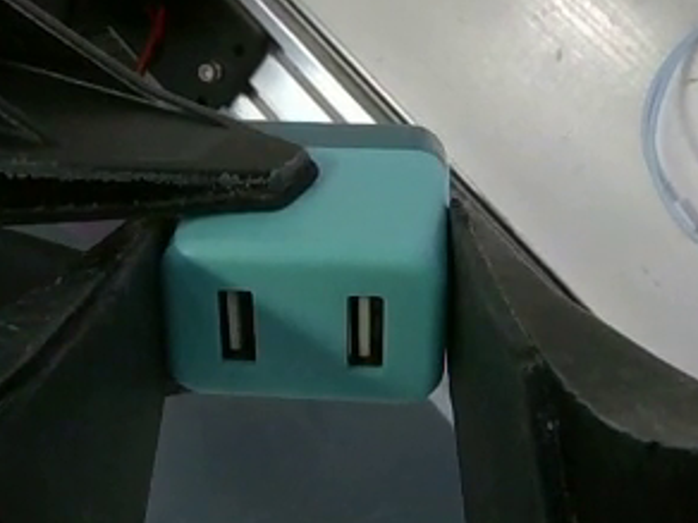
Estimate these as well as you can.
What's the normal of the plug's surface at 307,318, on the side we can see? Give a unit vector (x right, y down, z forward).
(-0.07, 0.49, -0.87)
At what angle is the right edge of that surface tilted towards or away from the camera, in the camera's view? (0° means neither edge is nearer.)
7° towards the camera.
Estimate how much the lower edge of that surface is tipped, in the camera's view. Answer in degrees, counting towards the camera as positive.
-33
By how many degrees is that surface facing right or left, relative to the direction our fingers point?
4° left.
